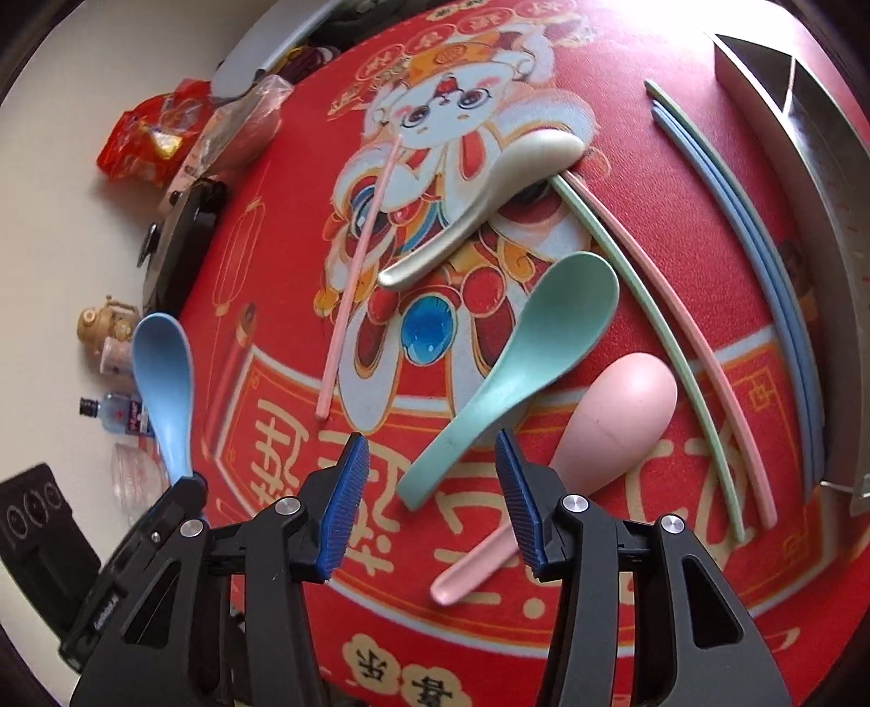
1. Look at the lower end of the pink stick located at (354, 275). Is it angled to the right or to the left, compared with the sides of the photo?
to the left
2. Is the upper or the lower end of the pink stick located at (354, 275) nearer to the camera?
the lower end
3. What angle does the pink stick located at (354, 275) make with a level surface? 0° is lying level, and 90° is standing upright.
2°
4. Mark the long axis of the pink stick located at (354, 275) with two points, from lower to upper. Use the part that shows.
(320, 419) and (399, 136)
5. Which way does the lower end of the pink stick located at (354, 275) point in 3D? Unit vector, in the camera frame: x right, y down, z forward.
x=-0.19, y=0.97, z=-0.16
